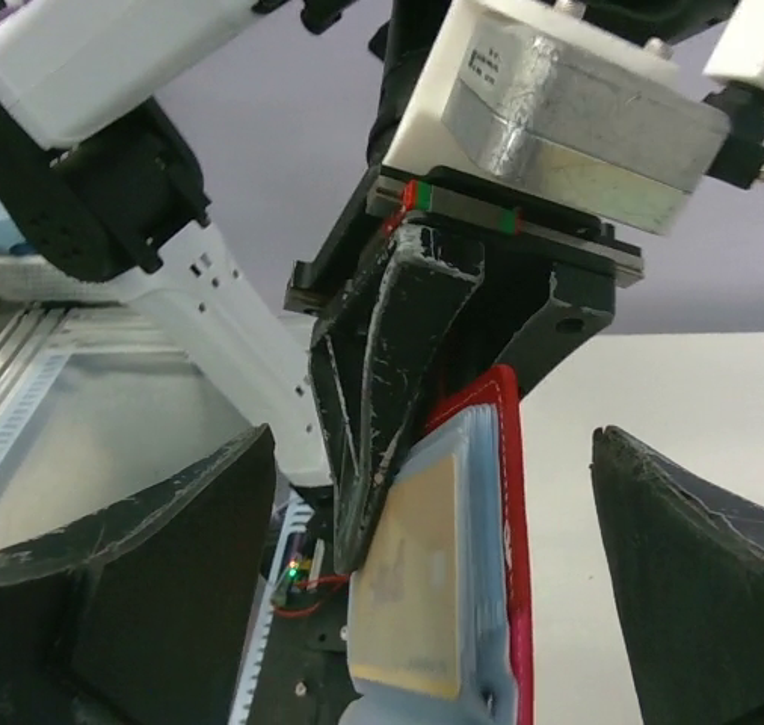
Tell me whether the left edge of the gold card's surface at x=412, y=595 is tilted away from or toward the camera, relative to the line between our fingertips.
away

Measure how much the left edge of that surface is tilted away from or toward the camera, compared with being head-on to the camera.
69 degrees away

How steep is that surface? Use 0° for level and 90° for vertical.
63 degrees

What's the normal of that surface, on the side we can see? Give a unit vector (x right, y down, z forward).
(-0.95, -0.18, -0.27)

